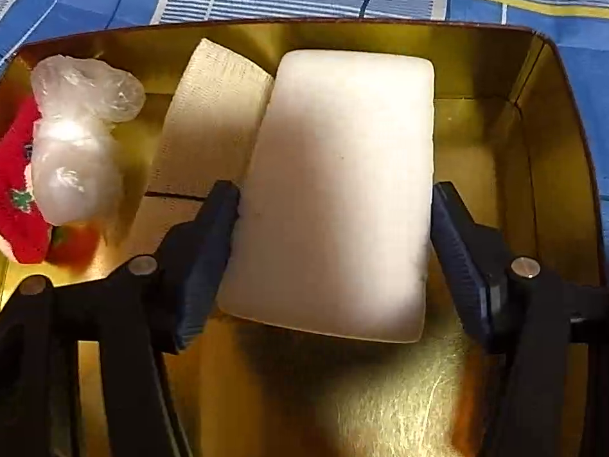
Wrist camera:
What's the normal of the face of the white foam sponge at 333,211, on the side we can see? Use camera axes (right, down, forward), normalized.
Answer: x=-0.15, y=-0.29, z=-0.94
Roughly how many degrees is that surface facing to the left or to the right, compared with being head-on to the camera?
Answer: 5 degrees to the left
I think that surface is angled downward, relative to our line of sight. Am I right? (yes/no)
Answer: no
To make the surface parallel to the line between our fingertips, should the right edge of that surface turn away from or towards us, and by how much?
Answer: turn it 5 degrees away from us
